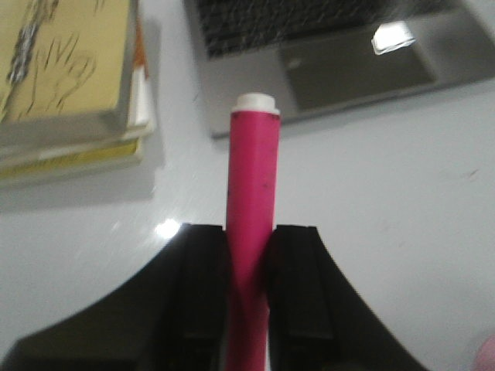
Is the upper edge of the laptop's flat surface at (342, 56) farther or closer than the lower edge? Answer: Farther
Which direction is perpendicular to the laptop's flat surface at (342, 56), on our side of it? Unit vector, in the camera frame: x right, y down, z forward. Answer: x=-0.02, y=-0.48, z=-0.88
